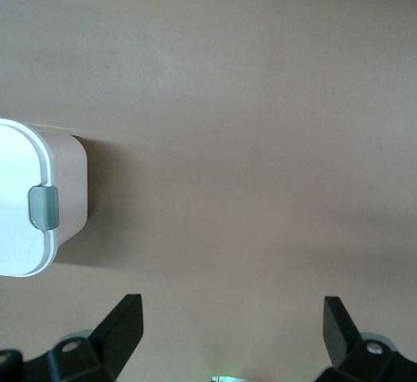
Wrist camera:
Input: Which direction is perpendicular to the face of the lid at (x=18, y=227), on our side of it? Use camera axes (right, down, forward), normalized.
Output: (-0.18, 0.20, -0.96)
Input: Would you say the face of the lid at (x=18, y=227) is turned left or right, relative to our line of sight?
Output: Left.
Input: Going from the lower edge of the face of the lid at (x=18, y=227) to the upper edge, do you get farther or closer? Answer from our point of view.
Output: Closer.
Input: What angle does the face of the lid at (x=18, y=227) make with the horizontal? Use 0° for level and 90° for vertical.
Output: 1 deg.
